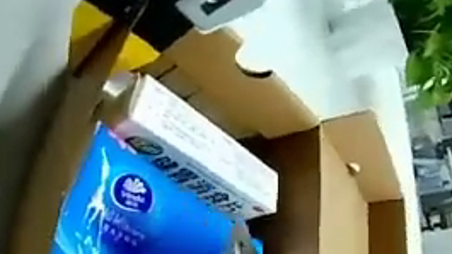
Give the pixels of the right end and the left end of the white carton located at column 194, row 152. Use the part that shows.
column 274, row 211 and column 115, row 94
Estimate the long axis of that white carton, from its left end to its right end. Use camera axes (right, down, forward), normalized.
(0.62, 0.55, 0.55)
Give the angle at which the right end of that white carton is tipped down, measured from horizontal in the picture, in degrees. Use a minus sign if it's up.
36
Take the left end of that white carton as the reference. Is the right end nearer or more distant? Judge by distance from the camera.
More distant
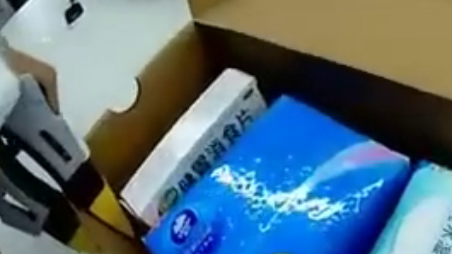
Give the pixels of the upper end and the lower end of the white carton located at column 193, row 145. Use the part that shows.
column 255, row 79 and column 136, row 214
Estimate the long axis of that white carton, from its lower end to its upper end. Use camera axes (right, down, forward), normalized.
(0.67, -0.71, 0.24)
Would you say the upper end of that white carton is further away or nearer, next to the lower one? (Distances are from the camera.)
Further away
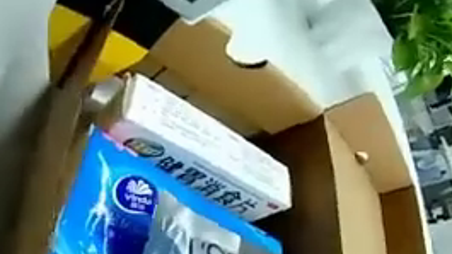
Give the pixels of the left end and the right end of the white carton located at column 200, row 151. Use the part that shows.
column 112, row 97 and column 287, row 209
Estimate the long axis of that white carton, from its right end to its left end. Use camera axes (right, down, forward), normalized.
(-0.67, -0.51, -0.54)
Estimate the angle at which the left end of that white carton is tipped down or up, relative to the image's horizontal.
33 deg up
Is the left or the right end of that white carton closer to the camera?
Left
